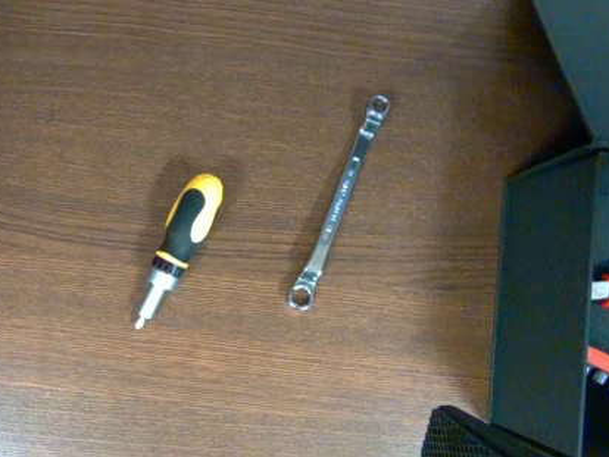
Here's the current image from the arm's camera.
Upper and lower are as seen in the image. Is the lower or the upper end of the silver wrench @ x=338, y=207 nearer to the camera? the lower end
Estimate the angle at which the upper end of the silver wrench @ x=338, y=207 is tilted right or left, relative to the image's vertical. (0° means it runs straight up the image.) 22° right
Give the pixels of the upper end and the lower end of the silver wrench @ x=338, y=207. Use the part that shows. x=382, y=95 and x=297, y=309
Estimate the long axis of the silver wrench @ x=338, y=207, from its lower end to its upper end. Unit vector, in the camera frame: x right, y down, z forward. [0.35, -0.91, 0.22]
